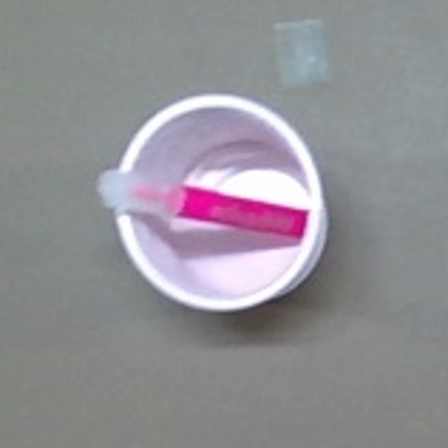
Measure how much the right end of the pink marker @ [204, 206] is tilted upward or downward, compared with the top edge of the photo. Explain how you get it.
Ends: right [307, 225]; left [97, 186]
Result: 10 degrees down

